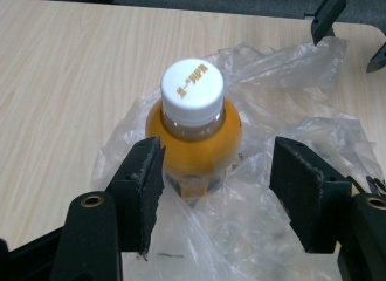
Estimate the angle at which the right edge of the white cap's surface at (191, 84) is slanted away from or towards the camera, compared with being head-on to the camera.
towards by 2 deg
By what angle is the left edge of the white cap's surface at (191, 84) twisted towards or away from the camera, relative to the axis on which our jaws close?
0 deg
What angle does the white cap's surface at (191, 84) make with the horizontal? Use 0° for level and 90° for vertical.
1 deg
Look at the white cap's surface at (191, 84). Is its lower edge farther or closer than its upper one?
closer
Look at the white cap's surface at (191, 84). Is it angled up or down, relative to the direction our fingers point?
up
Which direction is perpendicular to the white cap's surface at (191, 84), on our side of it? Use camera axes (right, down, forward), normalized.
[-0.02, -0.40, -0.91]
